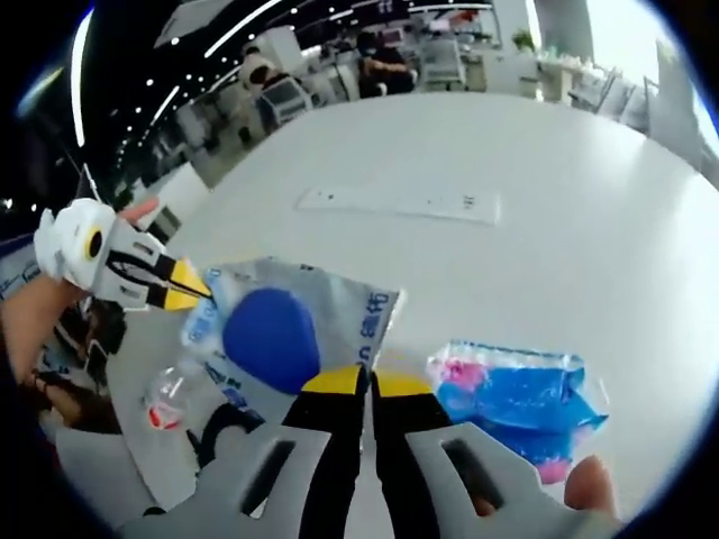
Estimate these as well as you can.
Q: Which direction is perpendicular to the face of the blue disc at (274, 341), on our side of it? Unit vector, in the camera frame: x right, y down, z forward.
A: (-0.42, -0.36, -0.83)
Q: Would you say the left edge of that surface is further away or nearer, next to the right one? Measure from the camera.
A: Further away.
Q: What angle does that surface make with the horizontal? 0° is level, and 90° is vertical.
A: 15°.
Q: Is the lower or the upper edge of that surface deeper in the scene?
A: The upper edge.
